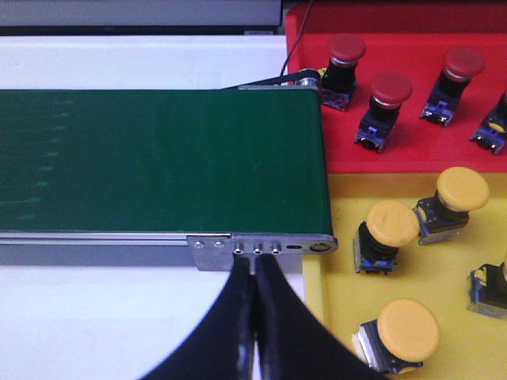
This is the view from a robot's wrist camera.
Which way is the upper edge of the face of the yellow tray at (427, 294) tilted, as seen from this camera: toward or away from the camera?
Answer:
away
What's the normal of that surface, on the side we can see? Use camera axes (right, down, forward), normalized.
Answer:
(-0.01, -0.52, -0.85)
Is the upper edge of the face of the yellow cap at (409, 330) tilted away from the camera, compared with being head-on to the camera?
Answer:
yep
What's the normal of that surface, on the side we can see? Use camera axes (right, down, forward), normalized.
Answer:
(-0.02, -0.54, -0.84)
